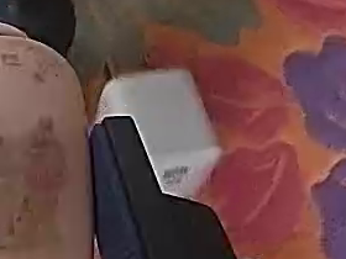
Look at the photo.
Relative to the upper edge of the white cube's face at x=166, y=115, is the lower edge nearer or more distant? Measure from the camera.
Nearer
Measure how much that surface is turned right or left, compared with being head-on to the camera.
Right by 18°
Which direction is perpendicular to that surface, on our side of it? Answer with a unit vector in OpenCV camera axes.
x=0.27, y=-0.53, z=-0.80
